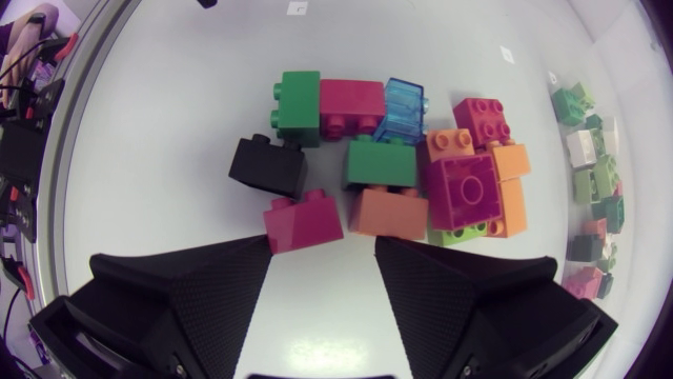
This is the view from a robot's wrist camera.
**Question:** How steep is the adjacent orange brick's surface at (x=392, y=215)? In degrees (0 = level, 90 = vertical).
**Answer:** 1°

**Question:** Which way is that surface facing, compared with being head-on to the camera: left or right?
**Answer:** right

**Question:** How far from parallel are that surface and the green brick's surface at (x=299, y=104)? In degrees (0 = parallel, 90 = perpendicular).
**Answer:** 2°

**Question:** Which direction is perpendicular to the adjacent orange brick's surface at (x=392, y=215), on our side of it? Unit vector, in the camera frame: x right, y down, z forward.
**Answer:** x=0.07, y=-0.10, z=-0.99

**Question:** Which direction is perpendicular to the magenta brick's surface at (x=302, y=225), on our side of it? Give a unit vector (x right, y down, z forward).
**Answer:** x=0.04, y=-0.09, z=-0.99

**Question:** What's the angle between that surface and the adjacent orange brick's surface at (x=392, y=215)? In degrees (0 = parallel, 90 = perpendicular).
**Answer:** 2°

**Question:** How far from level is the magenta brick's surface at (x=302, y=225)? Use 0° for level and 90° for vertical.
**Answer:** 2°

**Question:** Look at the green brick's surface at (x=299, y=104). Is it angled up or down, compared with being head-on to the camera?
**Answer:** up

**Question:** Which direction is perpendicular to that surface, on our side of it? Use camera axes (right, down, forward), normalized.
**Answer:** x=0.04, y=-0.11, z=-0.99

